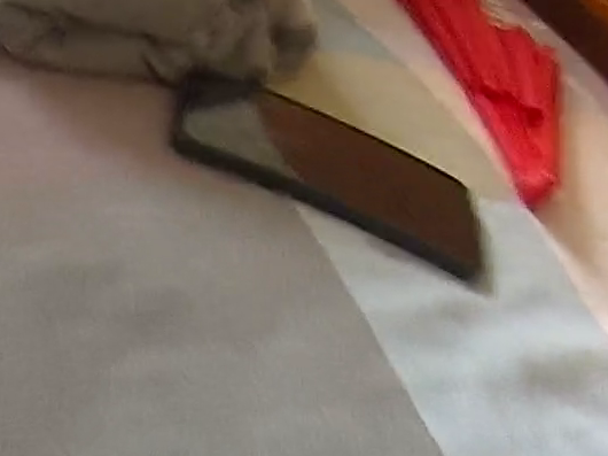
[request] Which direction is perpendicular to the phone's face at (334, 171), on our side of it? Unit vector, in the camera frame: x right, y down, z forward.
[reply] x=0.42, y=-0.68, z=-0.60
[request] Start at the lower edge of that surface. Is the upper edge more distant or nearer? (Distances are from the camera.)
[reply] More distant.
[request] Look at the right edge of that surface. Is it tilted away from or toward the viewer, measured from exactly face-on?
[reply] Away from the viewer.
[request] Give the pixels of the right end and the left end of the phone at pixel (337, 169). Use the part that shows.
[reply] (490, 254) and (176, 100)
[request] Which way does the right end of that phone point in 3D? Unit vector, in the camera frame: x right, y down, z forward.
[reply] x=0.90, y=0.40, z=0.18
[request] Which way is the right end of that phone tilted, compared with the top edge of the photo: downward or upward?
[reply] Downward.
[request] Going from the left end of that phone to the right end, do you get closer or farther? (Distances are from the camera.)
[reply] Farther.
